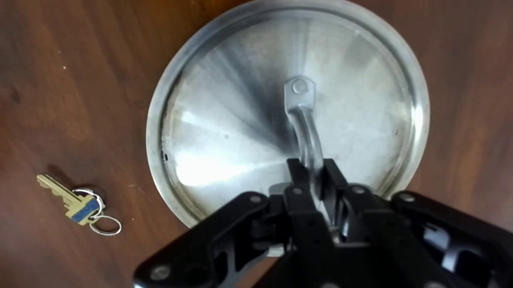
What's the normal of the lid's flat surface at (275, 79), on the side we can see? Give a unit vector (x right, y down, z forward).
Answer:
[0.07, 0.29, -0.95]
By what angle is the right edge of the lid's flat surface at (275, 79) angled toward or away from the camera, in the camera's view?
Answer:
8° away from the camera.
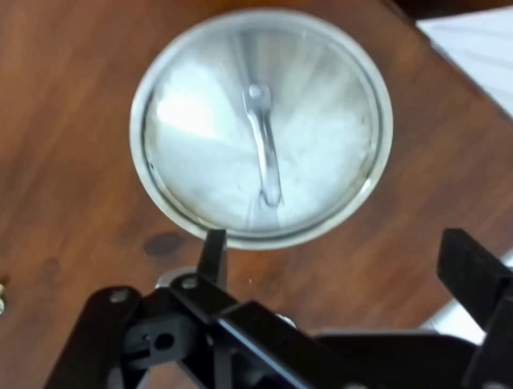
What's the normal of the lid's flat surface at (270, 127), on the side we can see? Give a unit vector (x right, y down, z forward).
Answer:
[0.08, 0.53, -0.85]
